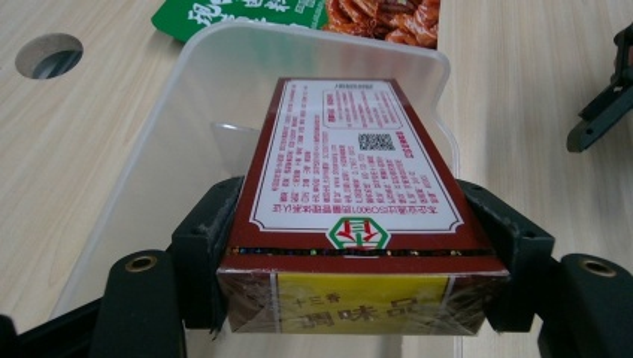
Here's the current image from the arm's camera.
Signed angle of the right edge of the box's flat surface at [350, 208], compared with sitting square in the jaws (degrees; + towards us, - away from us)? -2
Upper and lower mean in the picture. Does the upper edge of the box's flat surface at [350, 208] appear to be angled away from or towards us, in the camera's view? Away.
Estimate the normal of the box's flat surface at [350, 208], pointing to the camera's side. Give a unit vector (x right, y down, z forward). [0.03, -0.77, -0.63]
